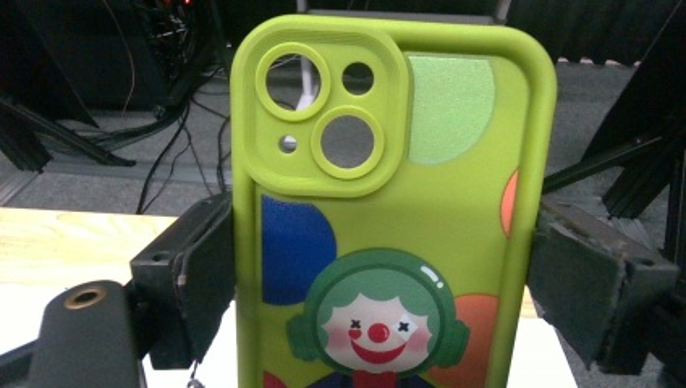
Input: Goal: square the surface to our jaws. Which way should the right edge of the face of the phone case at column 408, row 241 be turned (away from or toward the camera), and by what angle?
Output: turn it away from the camera by 1°
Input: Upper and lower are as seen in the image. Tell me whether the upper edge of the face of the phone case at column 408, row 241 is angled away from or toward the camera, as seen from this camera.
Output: toward
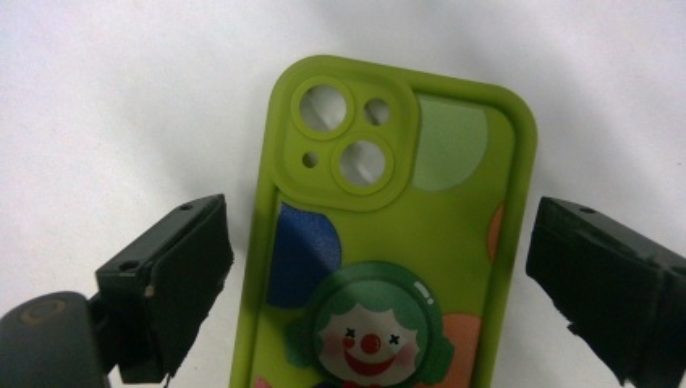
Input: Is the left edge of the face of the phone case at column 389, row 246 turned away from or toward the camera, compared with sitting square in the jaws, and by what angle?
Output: toward by 2°
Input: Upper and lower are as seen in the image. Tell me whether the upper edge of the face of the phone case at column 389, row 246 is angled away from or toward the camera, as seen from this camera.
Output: toward
